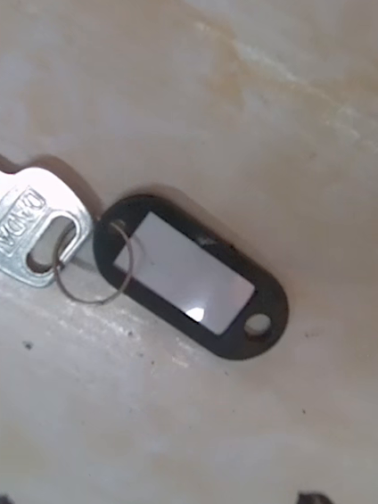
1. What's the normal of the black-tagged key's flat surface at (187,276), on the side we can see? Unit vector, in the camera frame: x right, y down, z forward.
x=0.09, y=0.37, z=-0.92
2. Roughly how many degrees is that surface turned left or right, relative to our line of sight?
Right by 6 degrees
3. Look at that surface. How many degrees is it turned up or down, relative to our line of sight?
Down by 24 degrees
